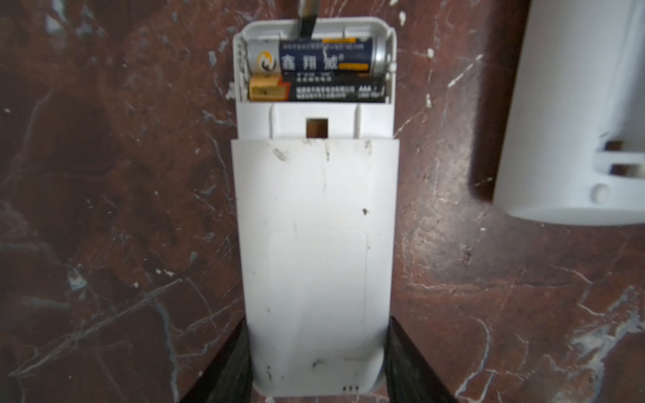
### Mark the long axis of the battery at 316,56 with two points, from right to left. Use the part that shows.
386,55 and 247,57

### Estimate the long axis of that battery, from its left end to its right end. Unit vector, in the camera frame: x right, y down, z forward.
[1.00, 0.00, -0.02]

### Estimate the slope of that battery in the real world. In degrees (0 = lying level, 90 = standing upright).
4 degrees

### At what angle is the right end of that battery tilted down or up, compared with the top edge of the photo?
Up by 1 degree

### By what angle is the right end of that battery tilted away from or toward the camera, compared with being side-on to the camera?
Toward by 2 degrees

